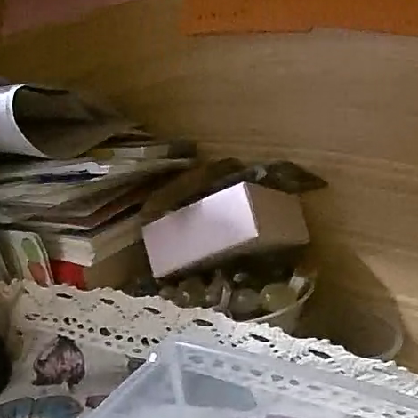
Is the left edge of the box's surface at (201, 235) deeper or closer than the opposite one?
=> Deeper
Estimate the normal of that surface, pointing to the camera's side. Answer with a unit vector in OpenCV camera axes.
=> x=-0.51, y=-0.02, z=-0.86
